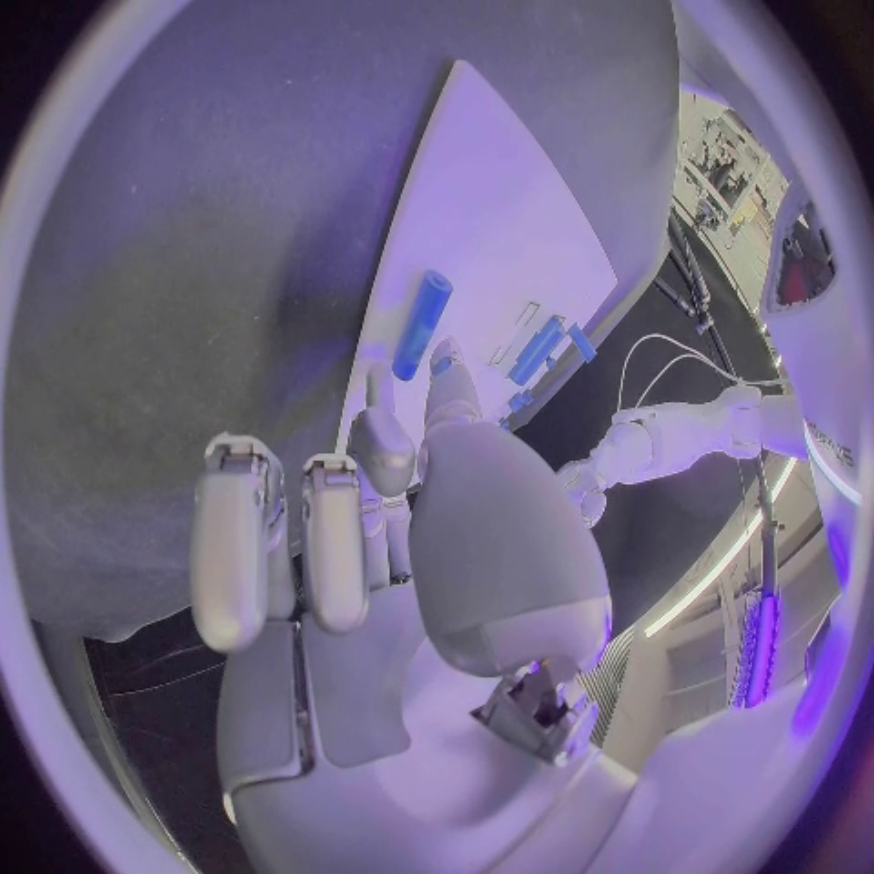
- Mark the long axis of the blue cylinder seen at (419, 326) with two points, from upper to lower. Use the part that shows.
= (442, 275) and (398, 377)
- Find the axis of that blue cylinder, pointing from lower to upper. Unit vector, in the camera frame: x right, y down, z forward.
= [0.45, -0.53, -0.72]
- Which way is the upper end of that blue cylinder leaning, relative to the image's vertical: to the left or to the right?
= Right
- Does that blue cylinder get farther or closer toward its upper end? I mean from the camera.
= Closer
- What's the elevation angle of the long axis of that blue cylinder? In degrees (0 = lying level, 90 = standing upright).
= 0 degrees
